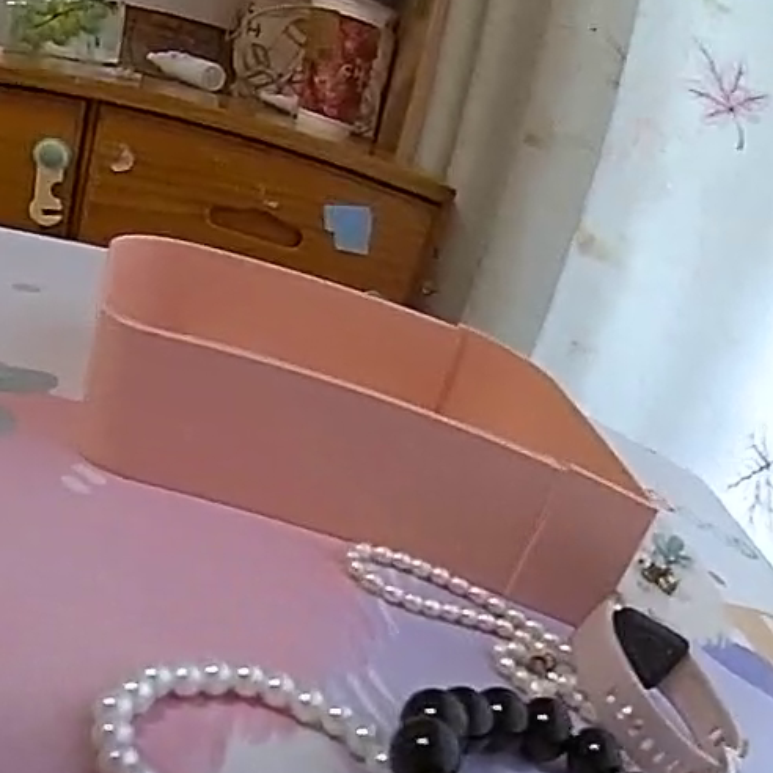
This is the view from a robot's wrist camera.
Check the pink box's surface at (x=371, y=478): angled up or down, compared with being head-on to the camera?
down
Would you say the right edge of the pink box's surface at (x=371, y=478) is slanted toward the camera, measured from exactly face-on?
no
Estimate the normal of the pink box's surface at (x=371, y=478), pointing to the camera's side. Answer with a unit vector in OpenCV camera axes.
(0.17, 0.35, -0.92)
